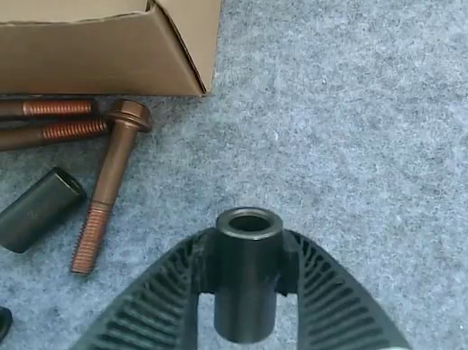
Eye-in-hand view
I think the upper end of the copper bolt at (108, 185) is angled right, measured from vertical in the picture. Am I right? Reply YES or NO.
YES
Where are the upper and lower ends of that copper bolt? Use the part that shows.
(135, 102) and (80, 274)
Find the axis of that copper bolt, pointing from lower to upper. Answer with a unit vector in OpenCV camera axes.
[0.23, -0.96, 0.16]
